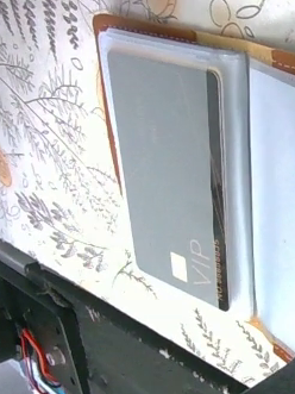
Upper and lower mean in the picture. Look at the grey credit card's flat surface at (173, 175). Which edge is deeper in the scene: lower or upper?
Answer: The lower edge.
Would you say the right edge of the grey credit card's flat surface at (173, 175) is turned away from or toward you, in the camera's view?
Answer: Toward me.
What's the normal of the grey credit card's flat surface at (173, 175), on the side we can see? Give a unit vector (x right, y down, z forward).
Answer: x=-0.84, y=0.24, z=-0.48
